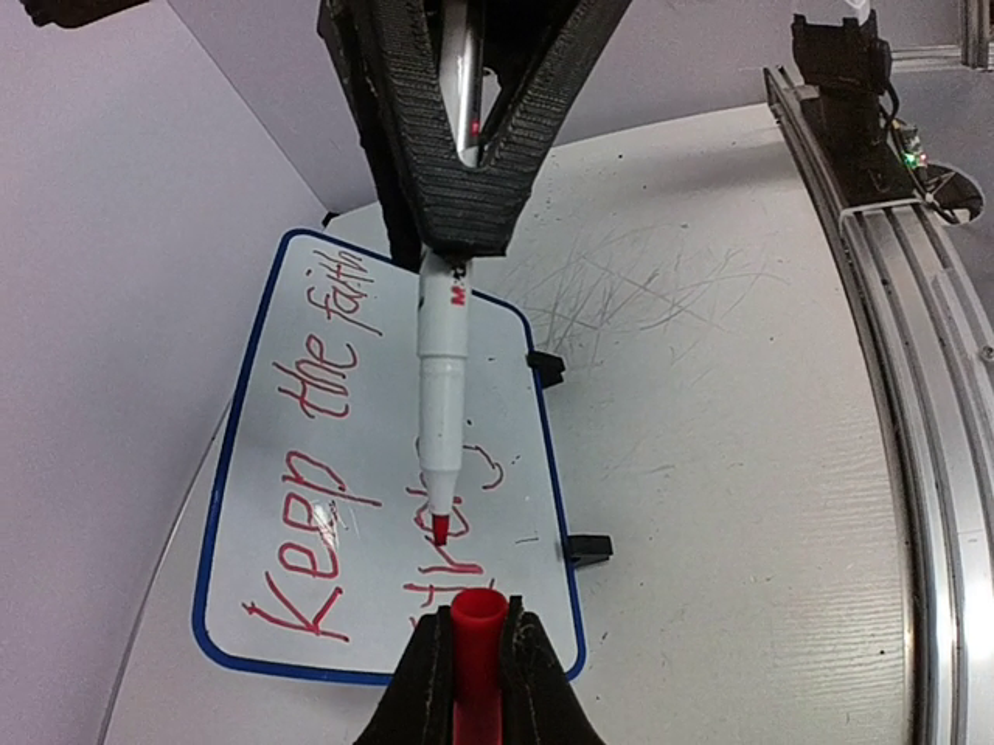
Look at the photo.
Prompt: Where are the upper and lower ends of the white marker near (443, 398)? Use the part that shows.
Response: (447, 250) and (441, 545)

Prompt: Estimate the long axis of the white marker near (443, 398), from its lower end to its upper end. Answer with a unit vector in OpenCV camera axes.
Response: x=0.03, y=-1.00, z=-0.05

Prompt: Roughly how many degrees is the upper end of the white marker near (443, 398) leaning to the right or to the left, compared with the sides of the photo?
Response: right by 1°

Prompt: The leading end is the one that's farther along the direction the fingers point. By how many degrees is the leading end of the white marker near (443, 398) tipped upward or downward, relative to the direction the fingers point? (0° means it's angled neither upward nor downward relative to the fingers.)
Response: up by 66°

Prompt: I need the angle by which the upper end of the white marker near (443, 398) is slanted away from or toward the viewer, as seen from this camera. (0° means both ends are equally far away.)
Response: toward by 6°

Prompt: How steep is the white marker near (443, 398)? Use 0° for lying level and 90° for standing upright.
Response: 37°

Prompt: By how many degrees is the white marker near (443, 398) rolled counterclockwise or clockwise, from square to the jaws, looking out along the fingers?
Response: CW by 2°

